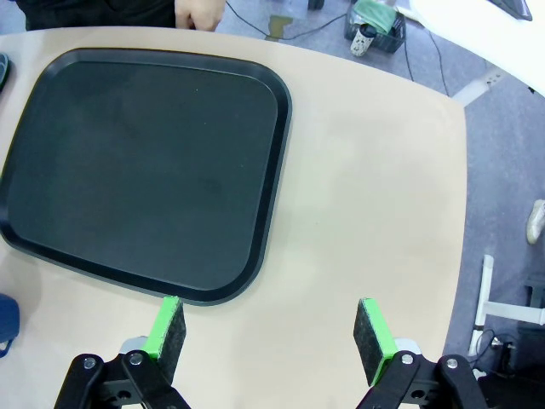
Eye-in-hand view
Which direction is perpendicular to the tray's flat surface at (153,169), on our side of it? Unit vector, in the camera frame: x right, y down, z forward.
(0.08, -0.16, -0.98)
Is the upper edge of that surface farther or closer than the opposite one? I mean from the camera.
farther
